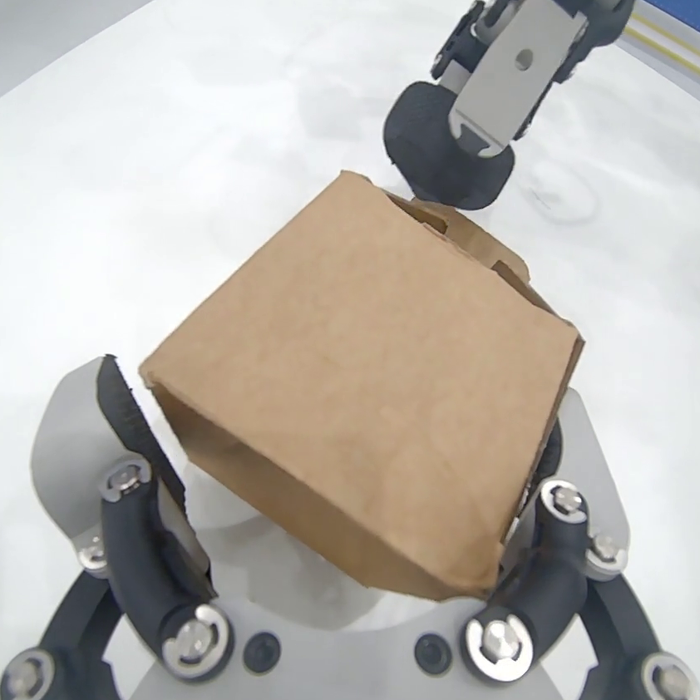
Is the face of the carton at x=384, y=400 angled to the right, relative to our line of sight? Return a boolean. True
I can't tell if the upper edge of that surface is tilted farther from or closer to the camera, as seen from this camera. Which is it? Farther
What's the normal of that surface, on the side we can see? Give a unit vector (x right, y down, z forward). x=0.16, y=-0.41, z=-0.90
